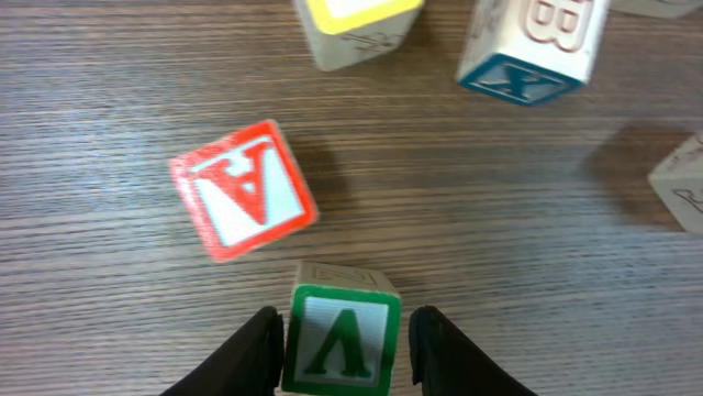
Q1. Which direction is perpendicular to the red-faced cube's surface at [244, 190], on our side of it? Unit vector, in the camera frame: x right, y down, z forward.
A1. x=0.06, y=-0.02, z=-1.00

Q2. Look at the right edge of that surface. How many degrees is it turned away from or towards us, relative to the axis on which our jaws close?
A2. Away by 4°.

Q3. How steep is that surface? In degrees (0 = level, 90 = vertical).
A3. 3°.

